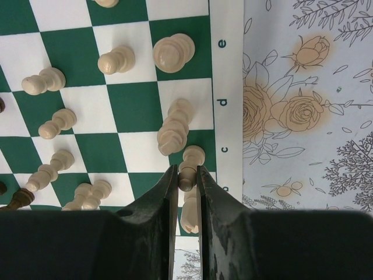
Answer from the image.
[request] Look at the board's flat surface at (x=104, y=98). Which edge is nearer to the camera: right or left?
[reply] The right edge.
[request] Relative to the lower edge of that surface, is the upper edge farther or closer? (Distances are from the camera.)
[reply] Closer.
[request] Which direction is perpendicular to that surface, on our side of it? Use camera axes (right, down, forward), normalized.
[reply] (-0.11, 0.44, -0.89)
